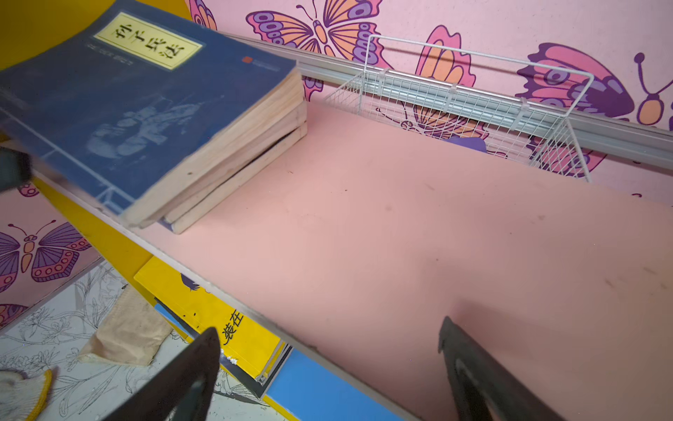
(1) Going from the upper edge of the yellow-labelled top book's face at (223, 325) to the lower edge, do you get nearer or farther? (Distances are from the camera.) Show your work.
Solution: Normal (right, down, forward): x=0.03, y=-0.59, z=-0.81
Result: nearer
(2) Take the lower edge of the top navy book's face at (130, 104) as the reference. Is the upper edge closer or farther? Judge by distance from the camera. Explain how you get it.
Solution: Normal (right, down, forward): x=0.00, y=-0.52, z=-0.86
Result: farther
